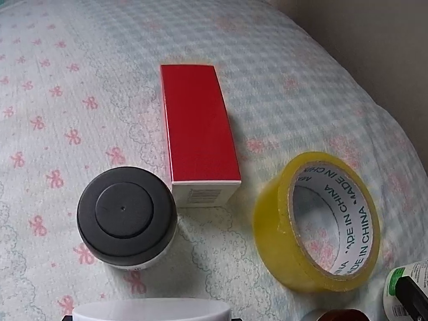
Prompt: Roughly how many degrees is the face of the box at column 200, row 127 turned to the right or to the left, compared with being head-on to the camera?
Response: right by 13°

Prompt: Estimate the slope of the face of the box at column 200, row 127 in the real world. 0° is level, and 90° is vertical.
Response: 1°

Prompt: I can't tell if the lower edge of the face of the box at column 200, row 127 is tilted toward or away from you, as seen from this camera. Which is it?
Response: toward

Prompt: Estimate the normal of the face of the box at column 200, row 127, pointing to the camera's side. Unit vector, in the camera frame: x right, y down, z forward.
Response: [0.23, -0.48, -0.85]

